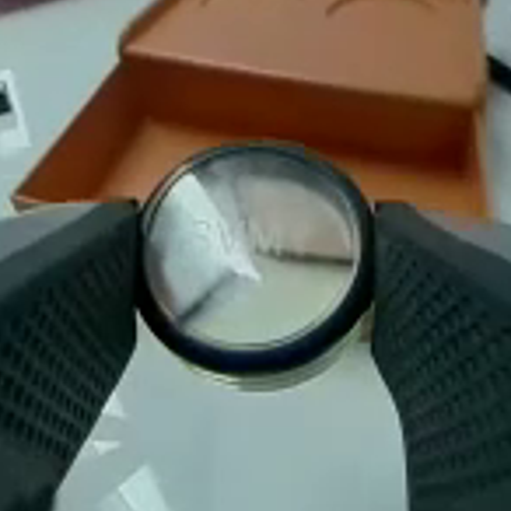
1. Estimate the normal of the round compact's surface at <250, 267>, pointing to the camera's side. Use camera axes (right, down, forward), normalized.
x=-0.11, y=-0.17, z=-0.98
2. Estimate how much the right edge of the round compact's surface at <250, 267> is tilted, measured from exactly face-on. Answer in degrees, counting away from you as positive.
-7
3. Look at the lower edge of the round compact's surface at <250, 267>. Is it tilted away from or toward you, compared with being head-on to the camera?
toward
